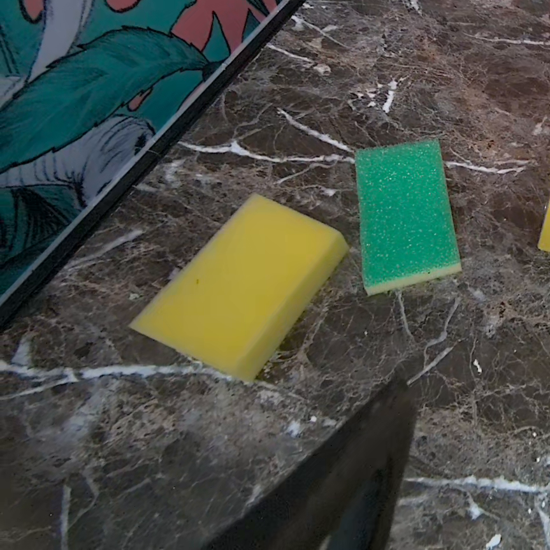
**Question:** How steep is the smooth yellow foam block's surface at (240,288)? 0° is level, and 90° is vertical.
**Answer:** 1°

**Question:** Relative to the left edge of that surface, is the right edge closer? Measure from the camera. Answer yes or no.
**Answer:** yes

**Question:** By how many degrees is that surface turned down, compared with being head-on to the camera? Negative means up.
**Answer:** -23

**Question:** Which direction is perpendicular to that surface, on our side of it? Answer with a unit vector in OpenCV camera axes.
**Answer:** [-0.31, -0.38, -0.87]

